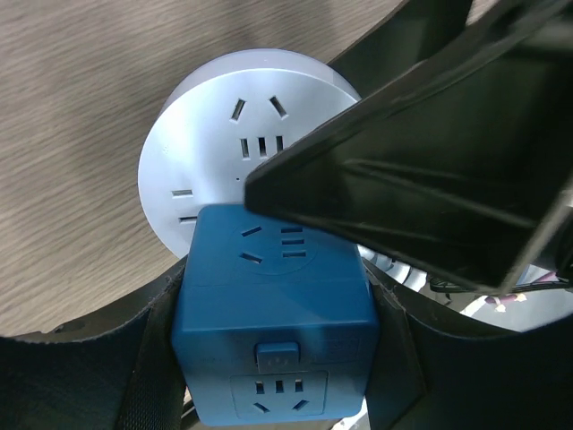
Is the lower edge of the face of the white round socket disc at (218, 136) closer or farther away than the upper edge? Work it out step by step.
Normal (right, down, forward): [0.08, 0.54, -0.84]
Result: farther away
